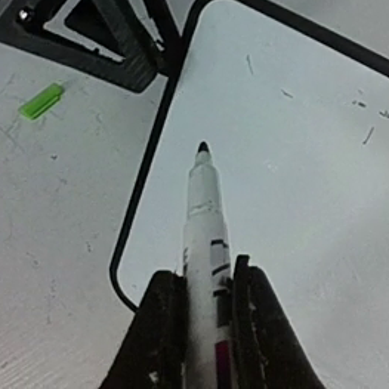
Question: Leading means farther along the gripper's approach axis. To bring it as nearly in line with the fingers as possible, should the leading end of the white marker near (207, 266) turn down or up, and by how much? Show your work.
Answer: Ends: upper (204, 144); lower (210, 388)
Axis, lower to upper (right, down, forward): (0.01, -0.60, 0.80)
Fingers: (0.01, -0.70, 0.72)
Result: Turn it 7 deg up.

